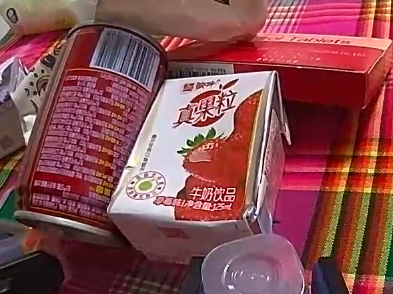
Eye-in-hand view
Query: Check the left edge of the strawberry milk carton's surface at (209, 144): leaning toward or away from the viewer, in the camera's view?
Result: Away from the viewer.
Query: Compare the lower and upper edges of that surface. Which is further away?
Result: The upper edge.
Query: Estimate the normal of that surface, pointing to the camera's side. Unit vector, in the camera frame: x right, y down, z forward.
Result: [-0.34, -0.60, -0.72]
